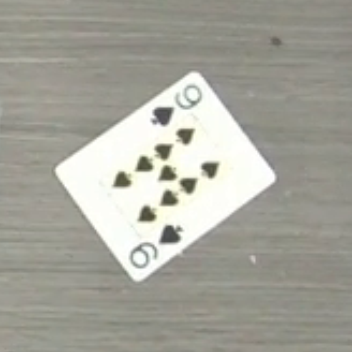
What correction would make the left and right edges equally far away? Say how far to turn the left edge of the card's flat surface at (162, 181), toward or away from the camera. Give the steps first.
Normal (right, down, forward): [0.48, -0.23, -0.84]
Result: Turn it 29 degrees away from the camera
